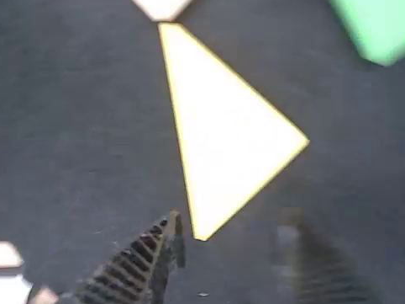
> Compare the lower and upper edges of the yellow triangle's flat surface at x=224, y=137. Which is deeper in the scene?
Lower
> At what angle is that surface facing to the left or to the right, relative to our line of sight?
4° right
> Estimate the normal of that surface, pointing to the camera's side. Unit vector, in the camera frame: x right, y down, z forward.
x=0.01, y=0.38, z=-0.93
